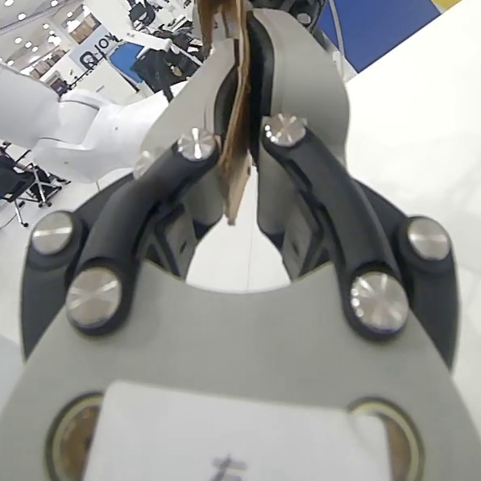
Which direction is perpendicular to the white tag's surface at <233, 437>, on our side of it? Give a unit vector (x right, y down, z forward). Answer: [0.00, -0.55, -0.84]
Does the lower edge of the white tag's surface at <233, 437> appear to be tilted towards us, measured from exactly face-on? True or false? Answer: True.
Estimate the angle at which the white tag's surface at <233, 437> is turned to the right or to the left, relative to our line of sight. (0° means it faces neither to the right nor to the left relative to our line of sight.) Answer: 1° left.
